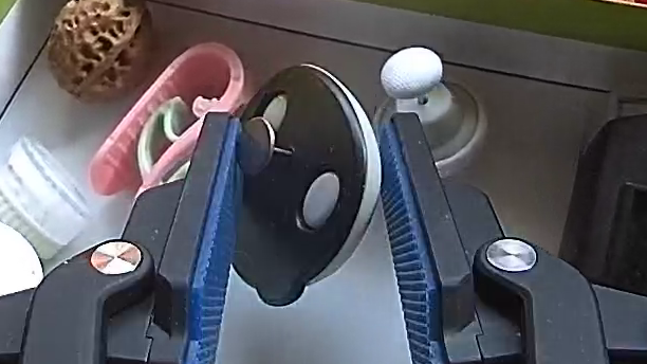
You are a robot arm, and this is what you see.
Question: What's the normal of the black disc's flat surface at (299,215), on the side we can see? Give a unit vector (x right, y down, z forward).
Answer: x=-0.54, y=0.09, z=-0.84

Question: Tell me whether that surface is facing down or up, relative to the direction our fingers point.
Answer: up

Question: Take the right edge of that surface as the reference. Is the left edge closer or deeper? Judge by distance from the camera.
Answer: deeper

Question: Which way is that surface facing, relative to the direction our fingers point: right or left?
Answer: left

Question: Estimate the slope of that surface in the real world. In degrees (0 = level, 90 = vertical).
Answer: 33 degrees

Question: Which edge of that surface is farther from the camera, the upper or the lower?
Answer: lower

